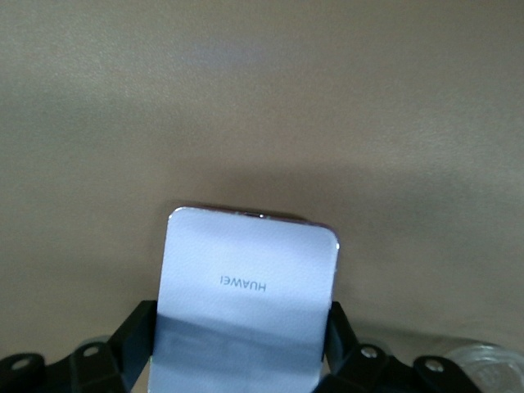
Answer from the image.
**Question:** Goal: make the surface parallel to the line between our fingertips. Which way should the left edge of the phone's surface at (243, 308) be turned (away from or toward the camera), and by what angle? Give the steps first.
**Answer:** Normal (right, down, forward): x=-0.09, y=-0.02, z=-1.00
Line between the fingertips: x=1.00, y=-0.01, z=0.00
Result: turn it 5 degrees toward the camera

